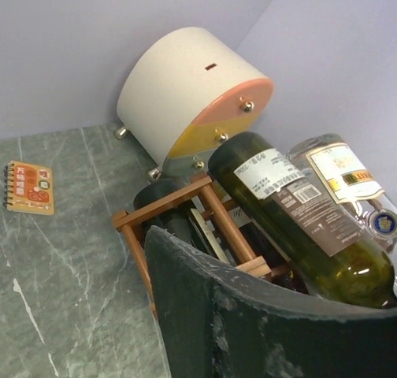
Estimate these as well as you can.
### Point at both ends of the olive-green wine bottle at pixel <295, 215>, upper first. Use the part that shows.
<224, 142> and <387, 309>

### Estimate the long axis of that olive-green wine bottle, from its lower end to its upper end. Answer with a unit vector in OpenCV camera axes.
(-0.59, -0.76, 0.27)

